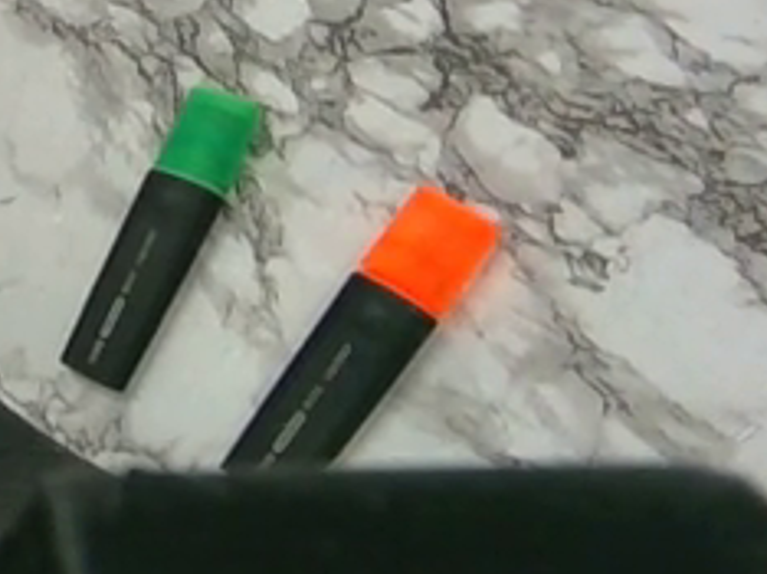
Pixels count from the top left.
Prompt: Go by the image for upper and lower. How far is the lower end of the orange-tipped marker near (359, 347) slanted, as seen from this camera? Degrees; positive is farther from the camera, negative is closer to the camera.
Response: -6

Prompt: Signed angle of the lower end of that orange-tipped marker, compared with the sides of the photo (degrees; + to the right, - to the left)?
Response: -38

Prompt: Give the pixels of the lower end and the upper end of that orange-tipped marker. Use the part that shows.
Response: (251, 485) and (470, 204)

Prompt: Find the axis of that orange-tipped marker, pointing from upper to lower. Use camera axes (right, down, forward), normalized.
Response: x=-0.58, y=0.80, z=-0.15

